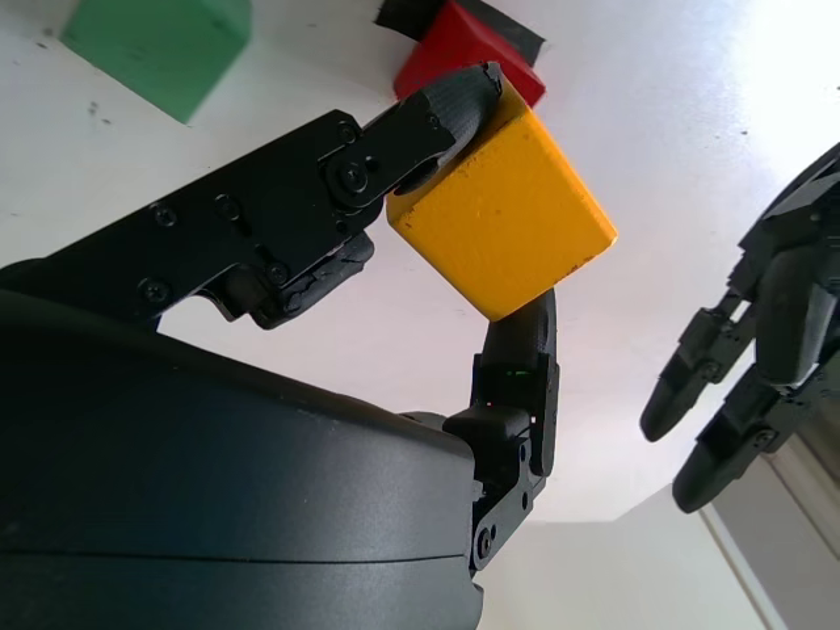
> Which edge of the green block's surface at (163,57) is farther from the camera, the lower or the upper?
Lower
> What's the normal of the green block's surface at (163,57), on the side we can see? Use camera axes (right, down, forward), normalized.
x=0.18, y=0.72, z=-0.67
